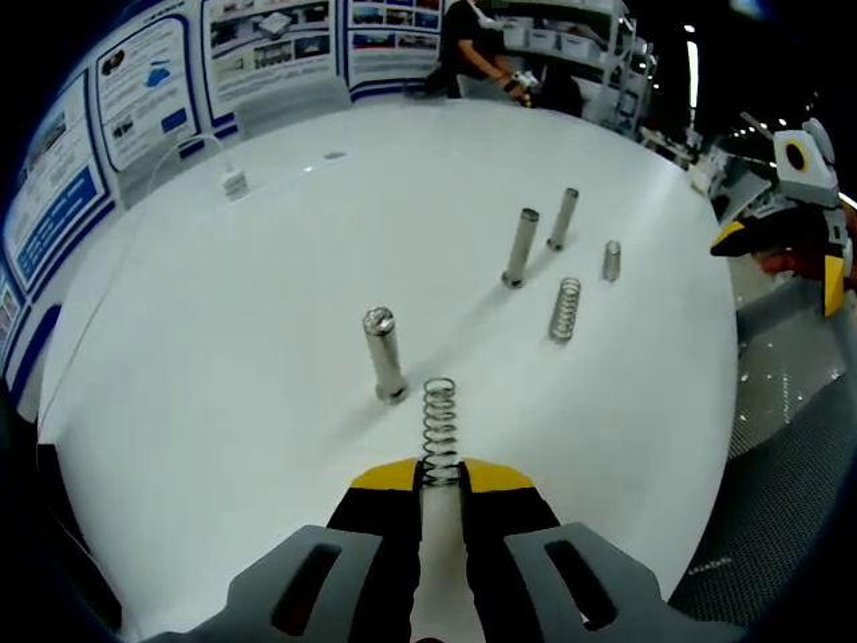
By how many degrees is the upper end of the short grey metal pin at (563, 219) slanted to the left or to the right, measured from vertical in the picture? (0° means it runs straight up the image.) right by 18 deg
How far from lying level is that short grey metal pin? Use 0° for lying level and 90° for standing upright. 88 deg
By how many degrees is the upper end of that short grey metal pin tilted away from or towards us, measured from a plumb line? towards by 1 deg
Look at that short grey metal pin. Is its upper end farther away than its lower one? no
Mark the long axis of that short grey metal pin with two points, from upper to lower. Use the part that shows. (573, 189) and (553, 250)
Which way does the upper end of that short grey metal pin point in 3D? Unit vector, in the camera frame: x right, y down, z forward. x=-0.01, y=-0.62, z=-0.79
